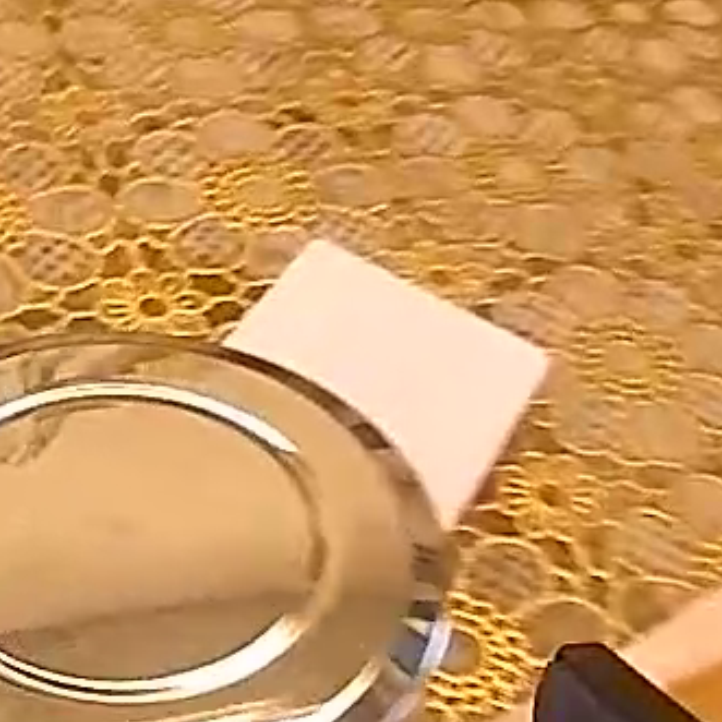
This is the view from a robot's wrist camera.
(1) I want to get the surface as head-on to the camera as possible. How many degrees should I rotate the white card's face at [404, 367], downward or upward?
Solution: turn it down by 43°
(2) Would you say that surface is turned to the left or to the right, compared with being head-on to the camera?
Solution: right
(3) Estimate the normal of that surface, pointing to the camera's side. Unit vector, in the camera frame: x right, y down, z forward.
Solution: (0.22, -0.67, -0.71)
